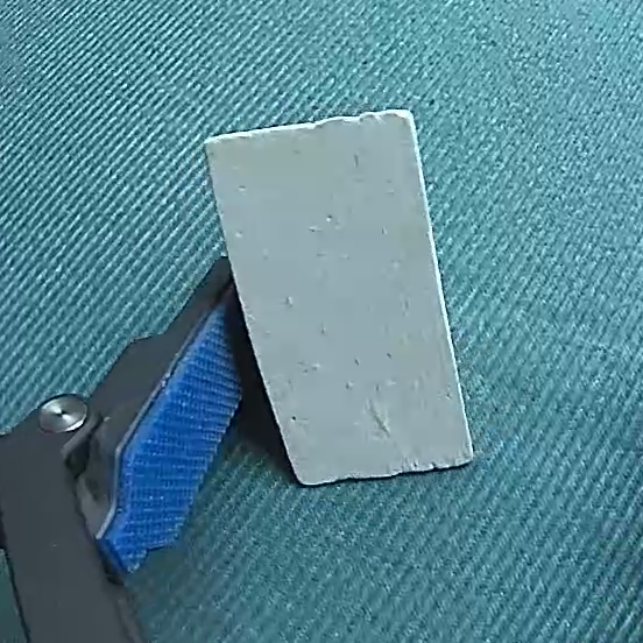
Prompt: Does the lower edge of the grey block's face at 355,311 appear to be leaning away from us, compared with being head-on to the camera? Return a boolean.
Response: True

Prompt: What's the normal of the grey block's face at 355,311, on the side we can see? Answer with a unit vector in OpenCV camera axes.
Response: [-0.08, 0.36, -0.93]

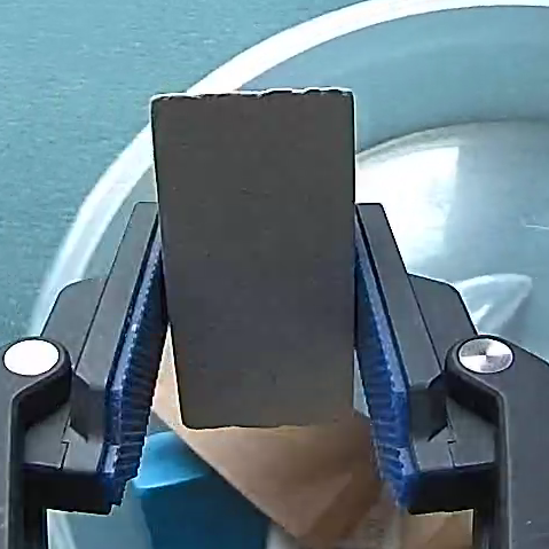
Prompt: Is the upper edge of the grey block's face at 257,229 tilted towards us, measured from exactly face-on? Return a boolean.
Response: True

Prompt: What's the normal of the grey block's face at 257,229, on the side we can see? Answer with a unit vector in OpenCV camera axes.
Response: [0.06, 0.27, -0.96]

